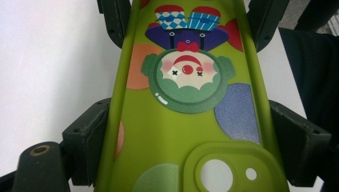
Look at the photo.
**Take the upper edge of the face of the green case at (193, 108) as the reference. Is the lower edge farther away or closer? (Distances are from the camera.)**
closer

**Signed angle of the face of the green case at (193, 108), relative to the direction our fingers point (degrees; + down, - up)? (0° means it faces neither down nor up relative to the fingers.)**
-43

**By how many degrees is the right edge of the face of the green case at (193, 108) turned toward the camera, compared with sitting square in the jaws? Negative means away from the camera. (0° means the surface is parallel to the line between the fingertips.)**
1

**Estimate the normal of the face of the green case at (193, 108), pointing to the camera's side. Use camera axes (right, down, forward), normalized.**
x=-0.02, y=-0.43, z=-0.90

